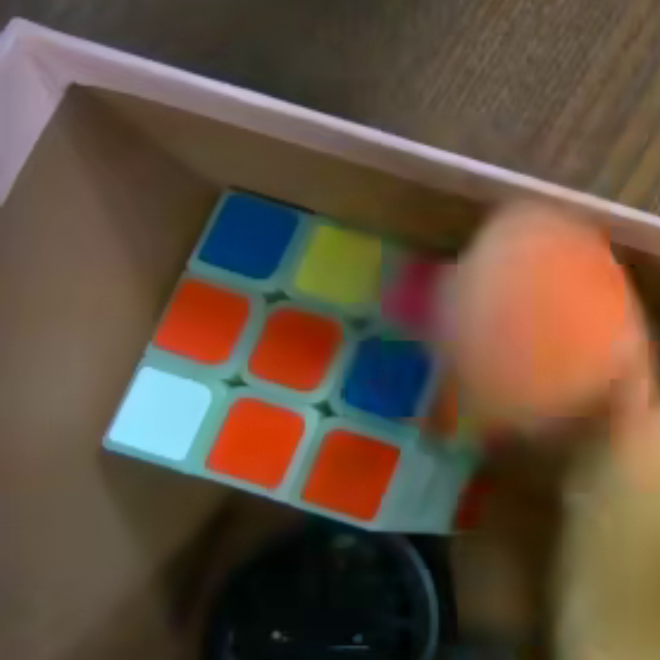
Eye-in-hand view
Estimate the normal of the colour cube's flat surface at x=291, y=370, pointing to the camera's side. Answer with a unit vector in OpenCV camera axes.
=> x=-0.41, y=-0.17, z=-0.90
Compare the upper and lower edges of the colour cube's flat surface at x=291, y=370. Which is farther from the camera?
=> Upper.
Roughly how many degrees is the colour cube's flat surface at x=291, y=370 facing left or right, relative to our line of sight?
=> Left by 27°.
